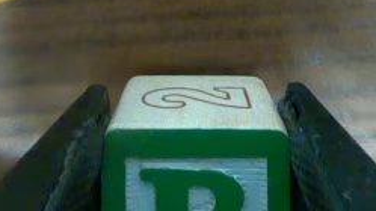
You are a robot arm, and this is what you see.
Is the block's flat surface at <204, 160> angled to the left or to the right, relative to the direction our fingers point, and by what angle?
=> 4° left
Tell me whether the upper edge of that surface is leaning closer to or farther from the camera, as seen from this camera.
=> closer
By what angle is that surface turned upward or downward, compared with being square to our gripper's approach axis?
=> 30° up
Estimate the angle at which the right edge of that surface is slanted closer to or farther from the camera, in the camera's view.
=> 1° closer
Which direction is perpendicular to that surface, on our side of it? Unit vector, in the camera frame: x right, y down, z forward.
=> (-0.06, 0.26, -0.96)
